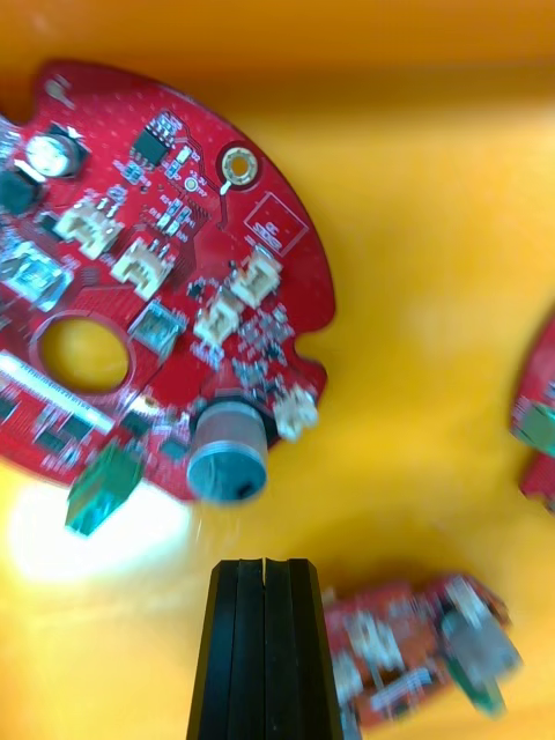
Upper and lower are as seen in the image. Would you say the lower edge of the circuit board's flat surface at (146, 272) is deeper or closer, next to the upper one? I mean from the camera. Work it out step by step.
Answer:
Normal (right, down, forward): (0.11, 0.49, -0.87)
Result: Deeper
